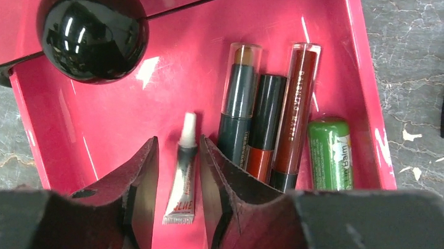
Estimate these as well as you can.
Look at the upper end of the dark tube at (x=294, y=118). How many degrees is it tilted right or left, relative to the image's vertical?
right by 10 degrees
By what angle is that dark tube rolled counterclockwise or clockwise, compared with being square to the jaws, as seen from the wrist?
clockwise by 7 degrees
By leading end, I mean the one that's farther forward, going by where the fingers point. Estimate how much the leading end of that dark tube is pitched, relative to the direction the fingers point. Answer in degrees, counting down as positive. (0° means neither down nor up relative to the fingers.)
-50
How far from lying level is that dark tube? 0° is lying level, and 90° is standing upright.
12 degrees
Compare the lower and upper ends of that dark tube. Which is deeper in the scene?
lower
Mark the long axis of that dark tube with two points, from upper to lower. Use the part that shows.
(x=307, y=43) and (x=281, y=191)
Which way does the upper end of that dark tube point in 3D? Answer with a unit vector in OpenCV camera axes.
(0.12, -0.97, -0.21)
